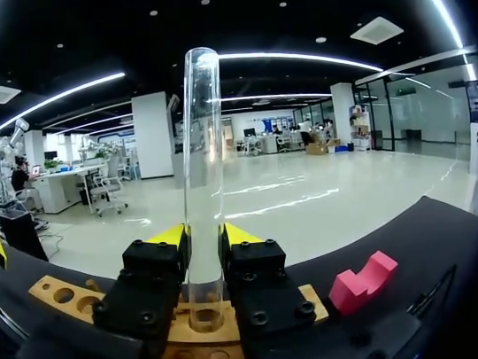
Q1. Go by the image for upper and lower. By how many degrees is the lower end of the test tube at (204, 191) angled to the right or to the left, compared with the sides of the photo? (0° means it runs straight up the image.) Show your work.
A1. Ends: lower (209, 331); upper (201, 48)
Result: 2° right

